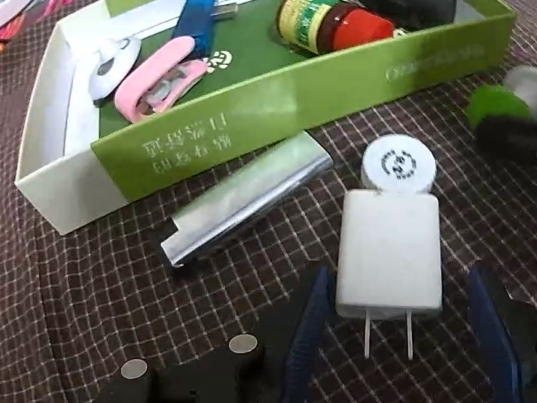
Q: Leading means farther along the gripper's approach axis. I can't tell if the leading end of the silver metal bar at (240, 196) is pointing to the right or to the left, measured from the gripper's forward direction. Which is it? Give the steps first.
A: Ends: right (322, 143); left (161, 252)
Axis, left to right (right, down, forward): x=0.81, y=-0.55, z=0.21
Fingers: x=0.30, y=-0.34, z=0.89
Result: to the right
